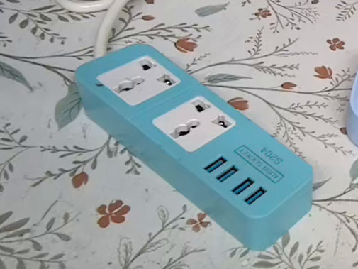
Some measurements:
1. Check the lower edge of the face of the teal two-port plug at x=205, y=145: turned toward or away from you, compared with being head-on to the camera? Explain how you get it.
Normal (right, down, forward): [-0.12, -0.69, -0.72]
Result: toward
